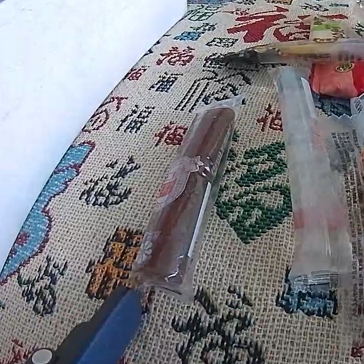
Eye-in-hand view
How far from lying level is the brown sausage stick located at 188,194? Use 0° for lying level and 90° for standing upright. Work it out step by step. Ends: lower 156,295; upper 227,96
Axis, upper to lower (right, down, forward): [-0.30, 0.75, -0.59]
Up: [-0.18, -0.64, -0.74]
Result: 1 deg.
